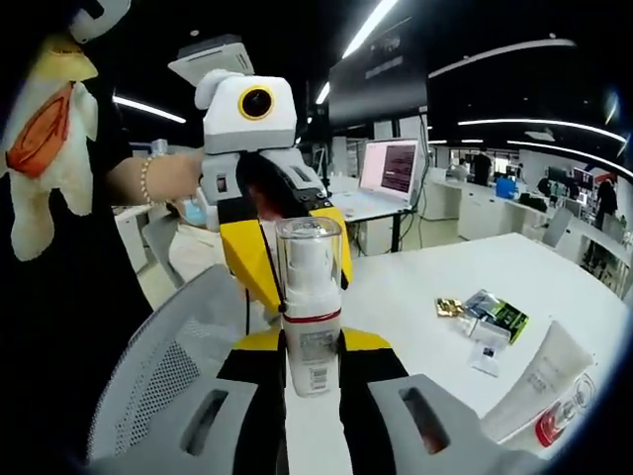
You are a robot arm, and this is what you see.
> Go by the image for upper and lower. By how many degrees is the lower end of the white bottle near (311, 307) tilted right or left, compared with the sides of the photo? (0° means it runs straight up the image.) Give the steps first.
Ends: lower (314, 396); upper (308, 217)
Result: Right by 2 degrees
